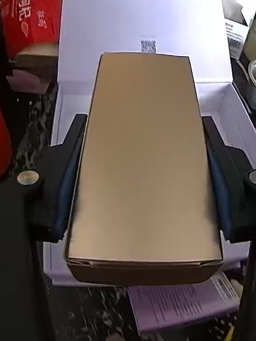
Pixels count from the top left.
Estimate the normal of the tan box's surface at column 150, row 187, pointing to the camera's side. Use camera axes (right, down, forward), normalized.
(-0.01, -0.53, -0.85)
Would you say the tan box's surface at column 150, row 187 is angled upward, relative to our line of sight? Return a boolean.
true
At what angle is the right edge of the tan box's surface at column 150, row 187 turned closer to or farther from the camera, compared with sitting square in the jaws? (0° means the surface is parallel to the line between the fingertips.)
0°
